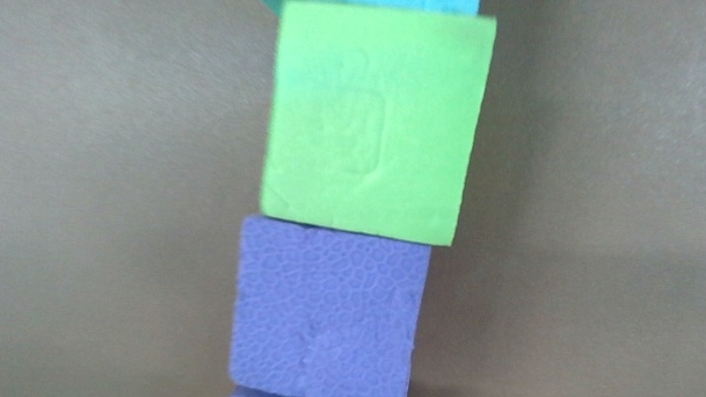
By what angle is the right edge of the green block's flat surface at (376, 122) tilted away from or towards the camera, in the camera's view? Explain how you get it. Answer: Normal (right, down, forward): [-0.14, 0.08, -0.99]
Result: 5 deg towards the camera
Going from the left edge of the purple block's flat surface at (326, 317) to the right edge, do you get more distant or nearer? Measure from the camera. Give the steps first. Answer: Normal (right, down, forward): [-0.15, 0.06, -0.99]
Result: nearer
